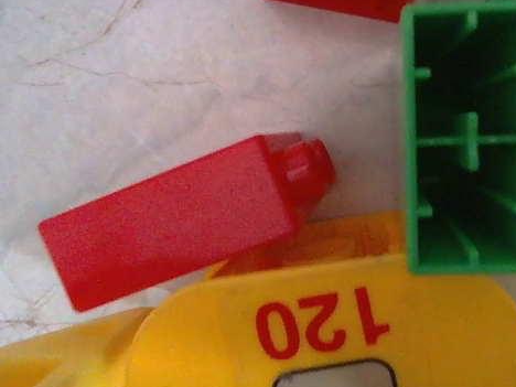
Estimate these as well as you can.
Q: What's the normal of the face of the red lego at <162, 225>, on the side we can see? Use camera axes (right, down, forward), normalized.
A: (-0.25, 0.12, -0.96)
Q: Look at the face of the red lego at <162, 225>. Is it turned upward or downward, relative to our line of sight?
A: downward
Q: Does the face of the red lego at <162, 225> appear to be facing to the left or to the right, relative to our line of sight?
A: to the left
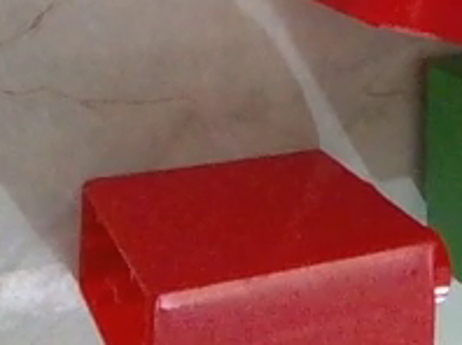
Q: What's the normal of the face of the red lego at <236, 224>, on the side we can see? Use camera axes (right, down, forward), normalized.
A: (0.05, -0.92, -0.40)
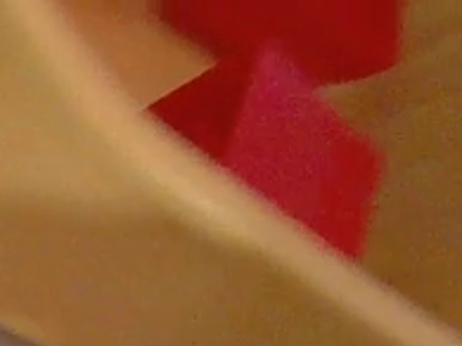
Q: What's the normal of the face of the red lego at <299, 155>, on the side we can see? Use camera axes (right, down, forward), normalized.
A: (0.77, -0.32, -0.55)
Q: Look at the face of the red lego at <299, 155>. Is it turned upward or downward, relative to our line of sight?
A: upward
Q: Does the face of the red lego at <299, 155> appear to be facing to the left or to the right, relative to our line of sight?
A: to the right
